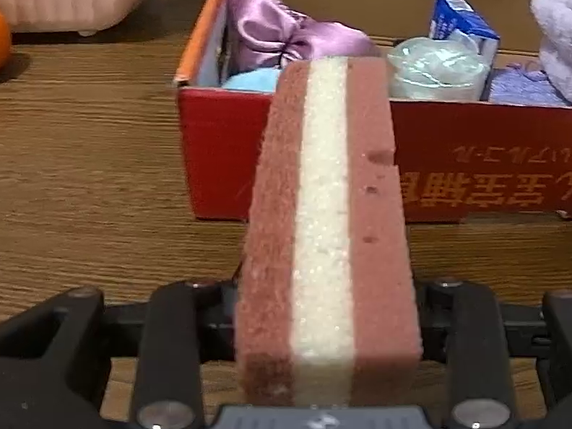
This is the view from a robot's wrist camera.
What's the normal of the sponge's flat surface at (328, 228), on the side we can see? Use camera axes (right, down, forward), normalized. x=-0.08, y=-0.69, z=-0.72
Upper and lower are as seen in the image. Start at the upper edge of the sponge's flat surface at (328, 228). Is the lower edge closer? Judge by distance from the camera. Yes.
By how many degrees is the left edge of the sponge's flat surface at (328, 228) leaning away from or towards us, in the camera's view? Away from us by 2 deg.
